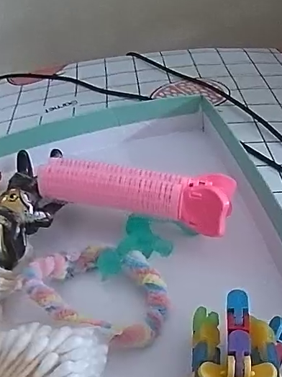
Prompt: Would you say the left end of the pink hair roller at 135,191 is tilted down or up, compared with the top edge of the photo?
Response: up

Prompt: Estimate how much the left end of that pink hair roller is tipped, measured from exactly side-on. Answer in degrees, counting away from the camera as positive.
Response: 18

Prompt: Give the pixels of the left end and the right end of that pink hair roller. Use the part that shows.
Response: 37,177 and 231,210

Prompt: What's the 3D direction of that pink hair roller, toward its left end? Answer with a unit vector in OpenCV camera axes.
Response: (-0.95, -0.16, 0.28)

